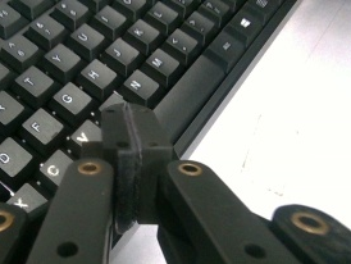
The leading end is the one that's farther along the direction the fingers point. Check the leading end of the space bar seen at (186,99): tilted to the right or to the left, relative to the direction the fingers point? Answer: to the right
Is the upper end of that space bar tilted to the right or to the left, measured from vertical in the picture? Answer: to the right
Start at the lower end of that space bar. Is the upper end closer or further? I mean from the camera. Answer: further
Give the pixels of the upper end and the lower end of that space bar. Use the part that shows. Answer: (214,61) and (161,134)
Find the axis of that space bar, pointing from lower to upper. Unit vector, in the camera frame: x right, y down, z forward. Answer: [0.47, -0.69, 0.54]
